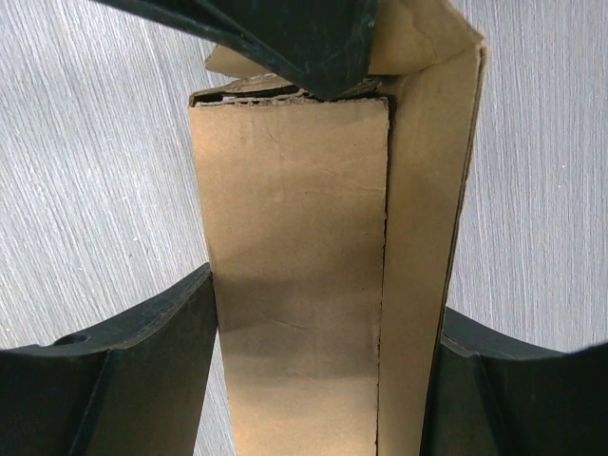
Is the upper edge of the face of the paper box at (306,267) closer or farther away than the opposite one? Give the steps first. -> Normal (right, down, forward): (-0.09, 0.35, -0.93)
Result: Closer
